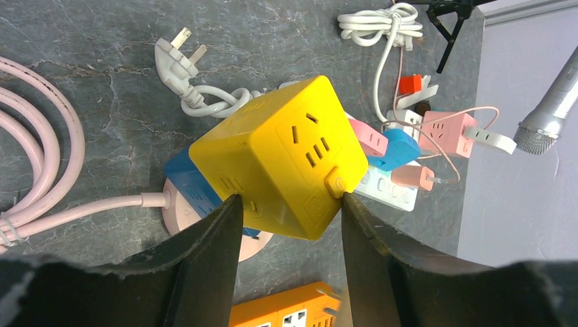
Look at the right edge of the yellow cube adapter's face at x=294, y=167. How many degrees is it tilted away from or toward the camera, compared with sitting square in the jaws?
Away from the camera by 39 degrees
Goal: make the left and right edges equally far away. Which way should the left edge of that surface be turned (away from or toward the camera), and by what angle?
Turn it away from the camera by 39 degrees
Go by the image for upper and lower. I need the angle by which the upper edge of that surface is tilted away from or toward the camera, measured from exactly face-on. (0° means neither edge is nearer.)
0 degrees
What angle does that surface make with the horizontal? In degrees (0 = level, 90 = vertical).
7 degrees
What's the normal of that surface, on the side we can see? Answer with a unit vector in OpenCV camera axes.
[0.61, -0.01, -0.79]
